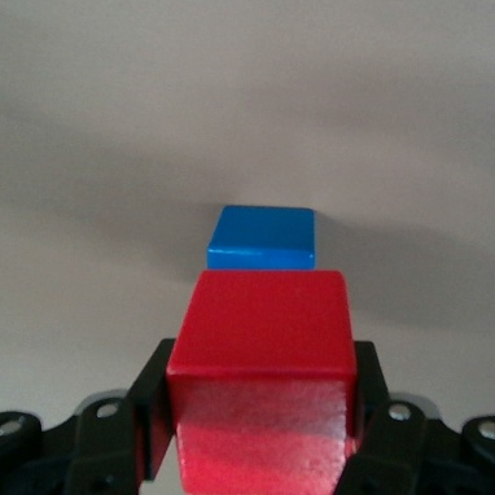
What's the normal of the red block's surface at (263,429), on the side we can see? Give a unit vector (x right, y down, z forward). (-0.11, 0.42, -0.90)
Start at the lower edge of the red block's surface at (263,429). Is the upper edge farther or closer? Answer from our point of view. Closer
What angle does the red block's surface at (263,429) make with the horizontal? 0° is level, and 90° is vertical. 4°
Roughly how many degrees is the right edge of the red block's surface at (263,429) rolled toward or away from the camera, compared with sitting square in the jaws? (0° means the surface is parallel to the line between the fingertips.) 1° toward the camera
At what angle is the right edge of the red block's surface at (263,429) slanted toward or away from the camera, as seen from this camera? 5° toward the camera
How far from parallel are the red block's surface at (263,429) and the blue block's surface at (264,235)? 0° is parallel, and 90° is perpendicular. 84°
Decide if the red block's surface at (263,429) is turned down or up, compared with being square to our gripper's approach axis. Down
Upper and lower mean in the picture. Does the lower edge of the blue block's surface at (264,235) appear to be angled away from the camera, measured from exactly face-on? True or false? False
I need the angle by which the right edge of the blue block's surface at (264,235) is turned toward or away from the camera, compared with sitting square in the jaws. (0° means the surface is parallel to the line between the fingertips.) 3° away from the camera
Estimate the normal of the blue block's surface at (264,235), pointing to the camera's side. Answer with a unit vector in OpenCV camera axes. (-0.01, -0.86, -0.52)
